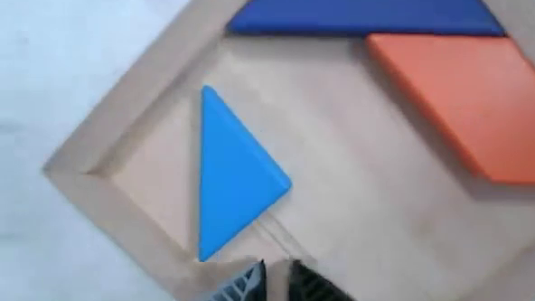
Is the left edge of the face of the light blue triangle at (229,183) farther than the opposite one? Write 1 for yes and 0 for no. 1
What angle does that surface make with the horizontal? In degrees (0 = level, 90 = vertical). 3 degrees.
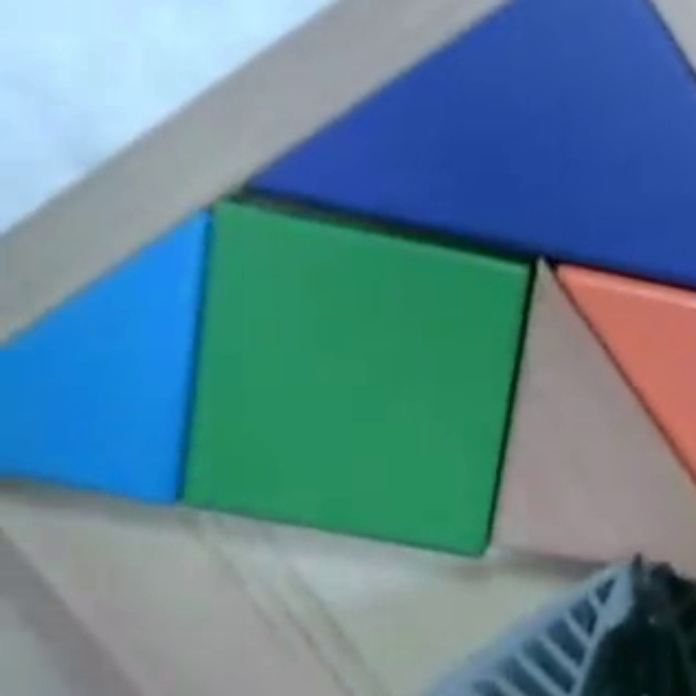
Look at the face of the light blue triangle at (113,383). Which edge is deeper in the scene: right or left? The left edge.
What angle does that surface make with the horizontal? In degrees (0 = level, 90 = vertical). 2 degrees.
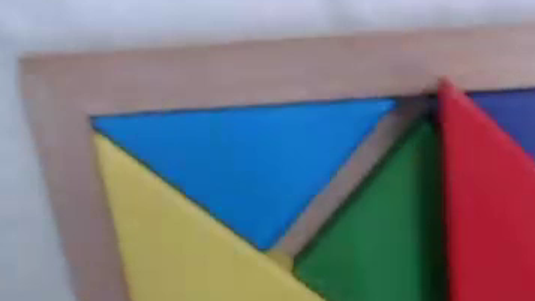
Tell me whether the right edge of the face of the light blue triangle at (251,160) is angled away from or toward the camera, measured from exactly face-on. Toward the camera.
